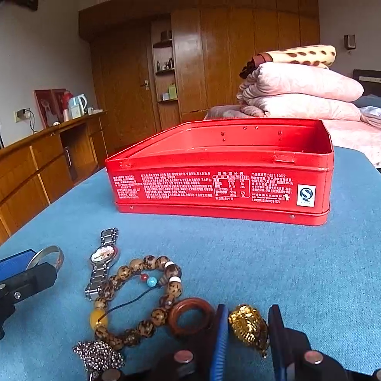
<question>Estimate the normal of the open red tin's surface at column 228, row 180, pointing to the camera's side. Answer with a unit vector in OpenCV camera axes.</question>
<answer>[-0.43, 0.40, -0.81]</answer>
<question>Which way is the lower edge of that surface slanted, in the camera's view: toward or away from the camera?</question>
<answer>away</answer>
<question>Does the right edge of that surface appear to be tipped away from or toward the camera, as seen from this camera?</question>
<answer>toward</answer>
